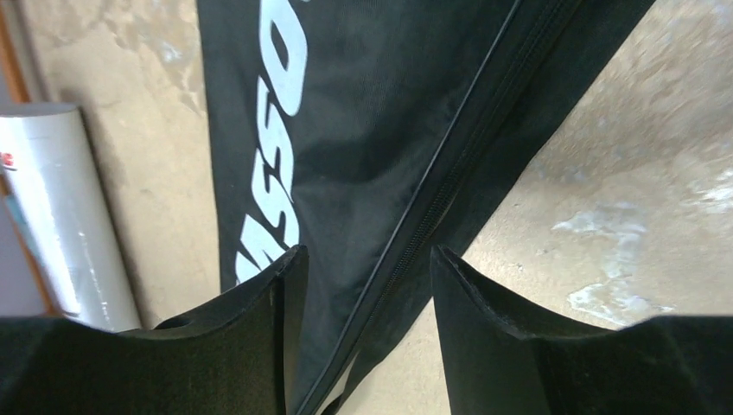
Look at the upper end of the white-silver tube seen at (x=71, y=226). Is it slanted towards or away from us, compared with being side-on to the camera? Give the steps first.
Ends: upper (x=24, y=103); lower (x=112, y=337)
Axis, lower to upper (right, down, forward): x=0.03, y=-0.90, z=-0.43
Result: towards
